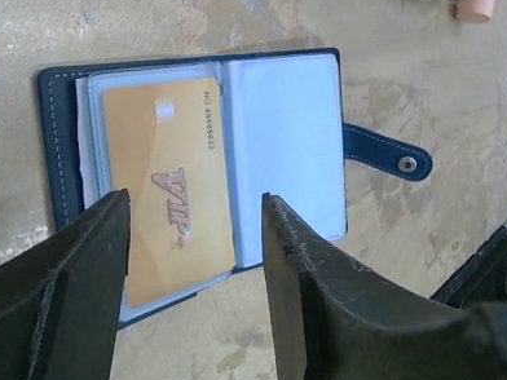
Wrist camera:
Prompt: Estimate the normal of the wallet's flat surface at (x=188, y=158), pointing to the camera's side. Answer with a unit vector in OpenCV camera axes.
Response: (0.69, 0.12, -0.72)

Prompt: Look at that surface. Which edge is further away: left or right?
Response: right

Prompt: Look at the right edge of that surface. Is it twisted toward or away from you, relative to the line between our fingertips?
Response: away

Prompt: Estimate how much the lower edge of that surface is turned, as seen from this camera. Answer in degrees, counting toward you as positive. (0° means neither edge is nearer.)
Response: -5

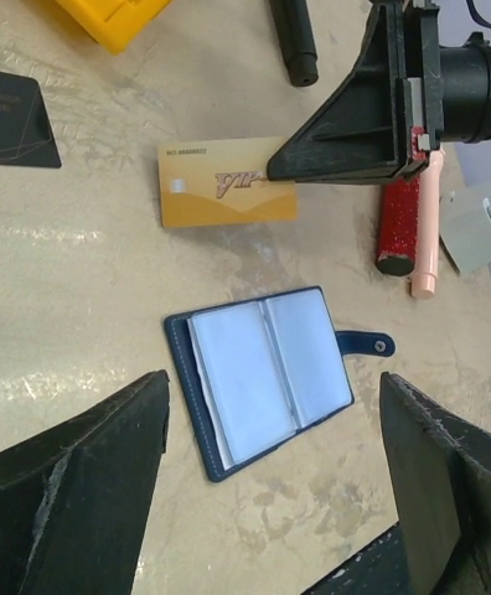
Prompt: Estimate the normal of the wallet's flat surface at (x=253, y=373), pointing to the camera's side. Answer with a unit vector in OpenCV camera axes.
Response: (0.65, -0.27, -0.71)

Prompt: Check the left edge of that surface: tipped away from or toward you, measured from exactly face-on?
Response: toward

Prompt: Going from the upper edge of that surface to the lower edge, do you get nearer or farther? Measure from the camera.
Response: nearer

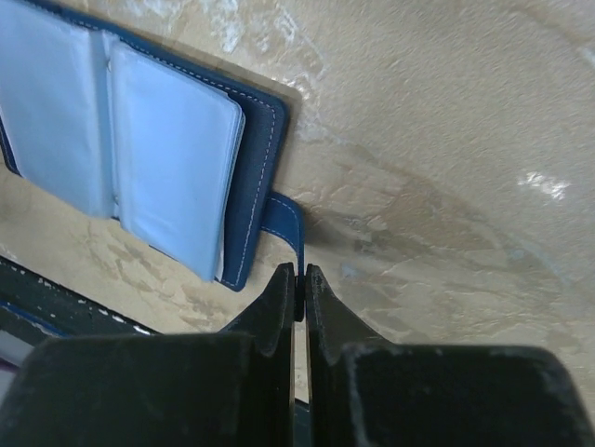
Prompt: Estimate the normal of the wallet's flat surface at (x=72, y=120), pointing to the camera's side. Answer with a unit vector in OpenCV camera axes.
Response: (-0.37, 0.49, -0.79)

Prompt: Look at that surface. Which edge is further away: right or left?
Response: left

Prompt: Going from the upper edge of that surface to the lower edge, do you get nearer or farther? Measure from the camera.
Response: farther

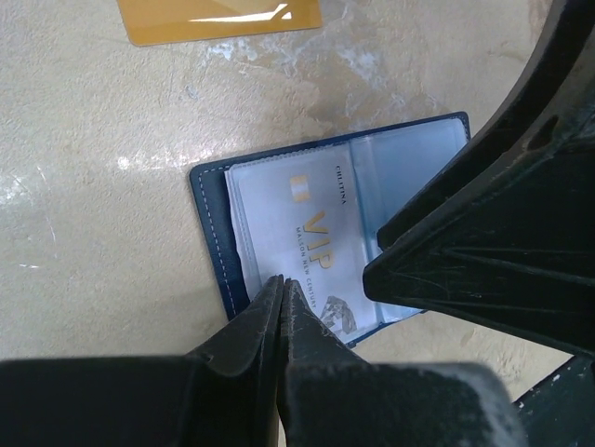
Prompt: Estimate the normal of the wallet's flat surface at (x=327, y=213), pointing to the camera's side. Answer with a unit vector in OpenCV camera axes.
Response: (0.44, 0.06, -0.90)

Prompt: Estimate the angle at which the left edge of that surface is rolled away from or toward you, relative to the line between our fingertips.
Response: toward by 26 deg

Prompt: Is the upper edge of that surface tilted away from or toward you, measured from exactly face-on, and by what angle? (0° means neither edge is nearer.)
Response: toward by 2 deg

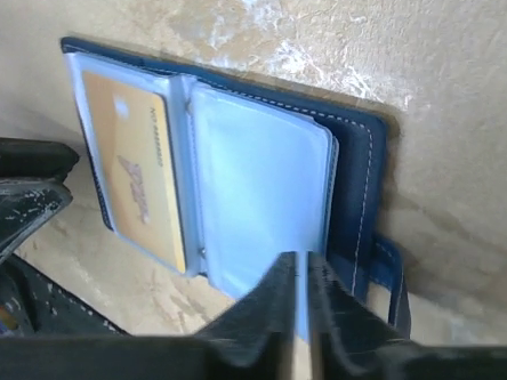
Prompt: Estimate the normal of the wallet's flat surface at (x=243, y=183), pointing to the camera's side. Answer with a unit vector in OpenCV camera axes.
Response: (-0.61, 0.43, -0.66)

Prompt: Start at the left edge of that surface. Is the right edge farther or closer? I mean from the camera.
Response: closer

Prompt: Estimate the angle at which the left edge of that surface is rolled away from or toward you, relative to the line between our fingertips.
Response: away by 32 deg

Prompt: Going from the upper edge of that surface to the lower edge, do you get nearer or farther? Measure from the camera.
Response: farther

